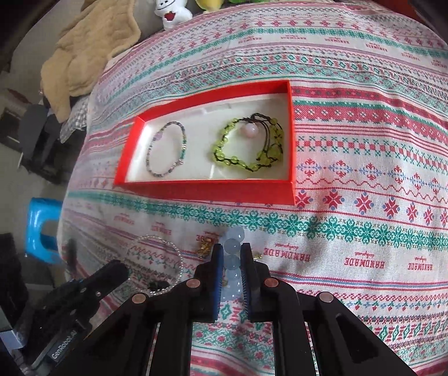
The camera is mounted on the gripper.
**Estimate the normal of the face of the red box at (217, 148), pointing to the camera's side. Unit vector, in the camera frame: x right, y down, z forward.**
(-0.42, -0.23, -0.88)

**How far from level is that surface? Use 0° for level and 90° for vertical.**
3 degrees

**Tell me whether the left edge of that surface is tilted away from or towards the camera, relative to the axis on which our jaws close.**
Away

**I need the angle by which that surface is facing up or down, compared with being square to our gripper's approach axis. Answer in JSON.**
{"direction": "up", "degrees": 24}

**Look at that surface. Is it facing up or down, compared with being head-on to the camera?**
Up

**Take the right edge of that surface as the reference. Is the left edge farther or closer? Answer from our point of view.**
Farther

